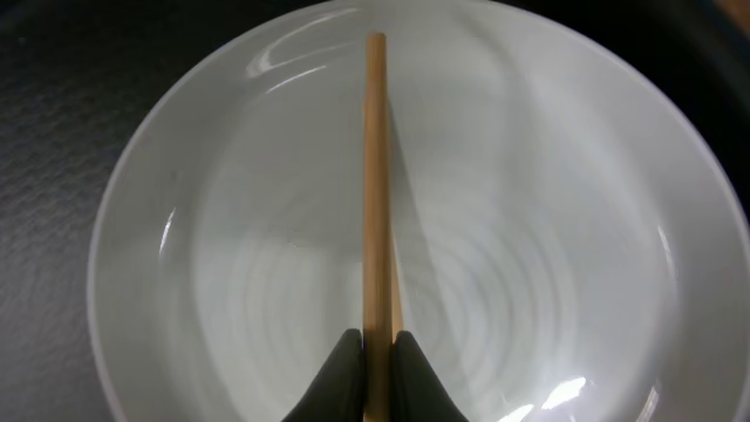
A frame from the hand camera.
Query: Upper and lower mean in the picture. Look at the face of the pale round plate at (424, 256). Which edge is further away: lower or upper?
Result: the lower edge
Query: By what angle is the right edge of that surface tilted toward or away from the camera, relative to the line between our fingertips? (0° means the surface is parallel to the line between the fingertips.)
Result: 7° toward the camera
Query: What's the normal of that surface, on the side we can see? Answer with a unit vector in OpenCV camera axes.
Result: [-0.12, 0.20, -0.97]
